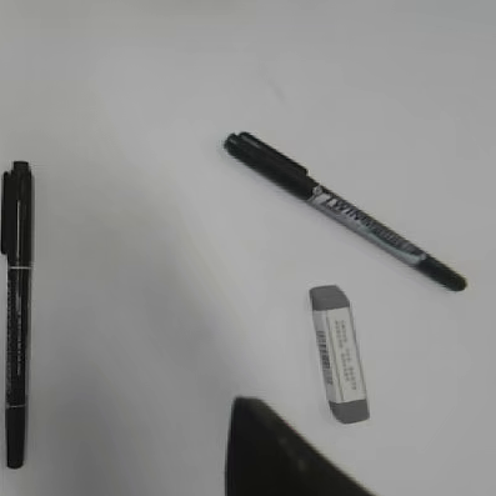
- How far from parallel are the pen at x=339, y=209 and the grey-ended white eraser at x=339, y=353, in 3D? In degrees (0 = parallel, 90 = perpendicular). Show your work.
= Ends: right x=463, y=290; left x=229, y=137
Axis, left to right (right, down, forward): [0.80, 0.54, 0.25]
Other ends: upper x=326, y=286; lower x=353, y=422
Other axis, lower to upper: [-0.18, -0.98, 0.05]
Result: 49°.
